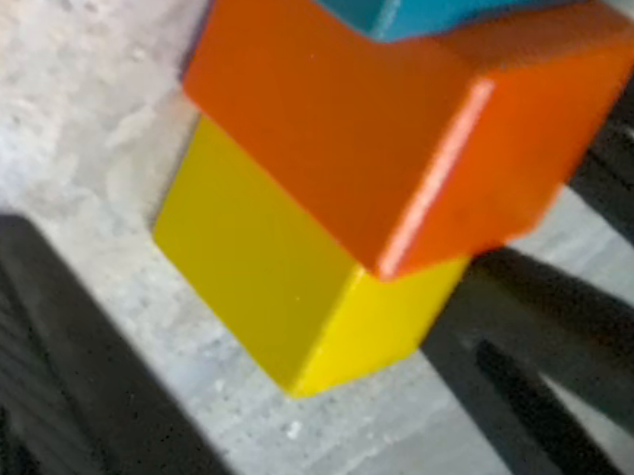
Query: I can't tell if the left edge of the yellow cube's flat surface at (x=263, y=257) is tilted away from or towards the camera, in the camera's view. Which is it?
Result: Away
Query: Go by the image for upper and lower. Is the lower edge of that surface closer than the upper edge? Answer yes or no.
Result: No
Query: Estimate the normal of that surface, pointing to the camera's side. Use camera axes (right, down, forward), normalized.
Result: [-0.64, 0.35, -0.69]
